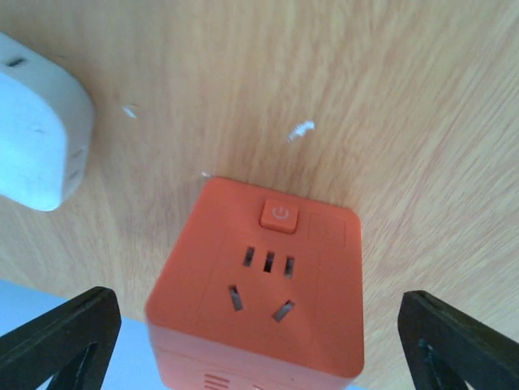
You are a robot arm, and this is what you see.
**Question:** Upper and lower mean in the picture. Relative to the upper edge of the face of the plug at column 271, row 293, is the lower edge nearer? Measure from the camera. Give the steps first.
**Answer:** Normal (right, down, forward): x=0.15, y=-0.70, z=-0.70
Result: Yes.

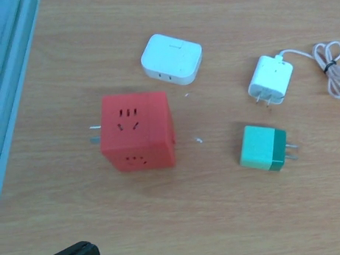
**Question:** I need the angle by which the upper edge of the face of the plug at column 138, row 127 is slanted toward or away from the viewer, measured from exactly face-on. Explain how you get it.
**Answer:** Normal (right, down, forward): x=-0.12, y=-0.43, z=-0.89
Result: Away by 26°.

